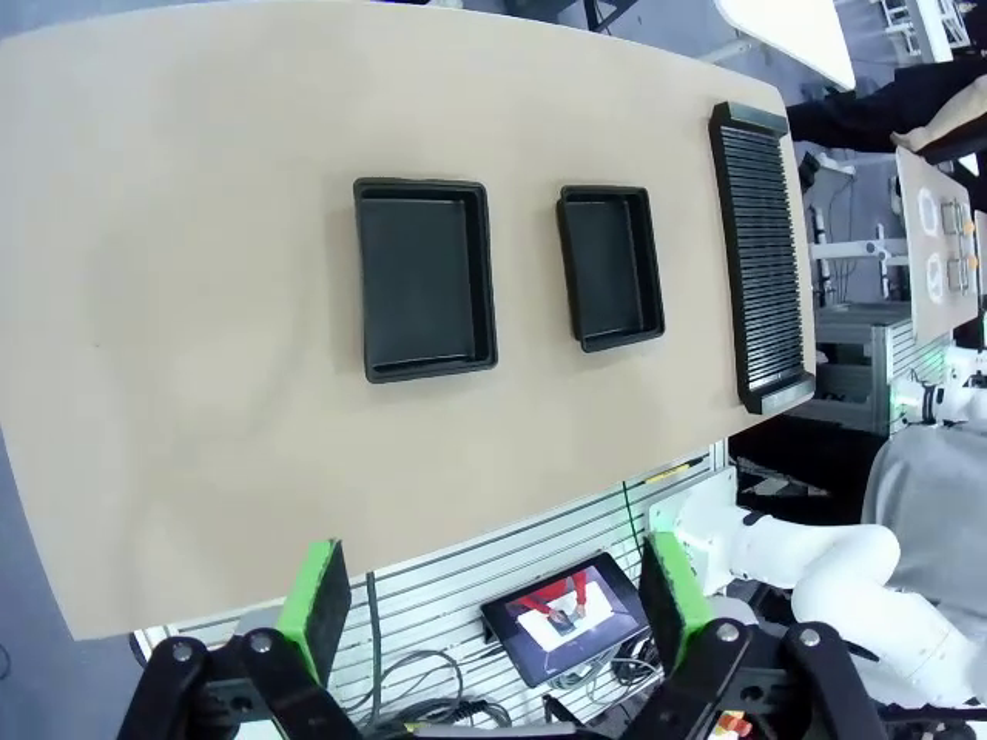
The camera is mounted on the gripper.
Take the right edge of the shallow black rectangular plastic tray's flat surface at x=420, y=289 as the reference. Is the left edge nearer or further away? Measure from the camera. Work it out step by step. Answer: Normal (right, down, forward): [0.49, 0.07, -0.87]
Result: nearer
